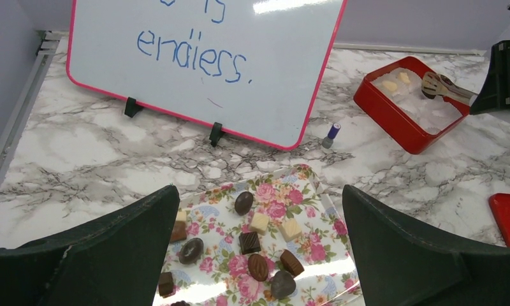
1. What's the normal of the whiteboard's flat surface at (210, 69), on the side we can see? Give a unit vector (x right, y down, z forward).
[-0.16, 0.21, -0.96]
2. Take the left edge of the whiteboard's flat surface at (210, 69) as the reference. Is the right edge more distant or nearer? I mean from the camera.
Nearer
